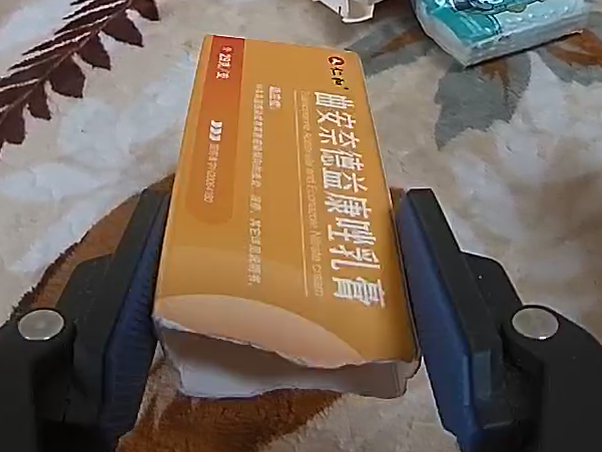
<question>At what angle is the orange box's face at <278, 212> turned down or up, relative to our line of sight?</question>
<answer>47° up</answer>
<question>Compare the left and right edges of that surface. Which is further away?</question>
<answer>right</answer>
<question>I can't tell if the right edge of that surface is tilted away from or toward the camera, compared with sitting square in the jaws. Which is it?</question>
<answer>away</answer>
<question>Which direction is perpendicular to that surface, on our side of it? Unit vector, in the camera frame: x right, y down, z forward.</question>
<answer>(0.21, -0.70, -0.68)</answer>
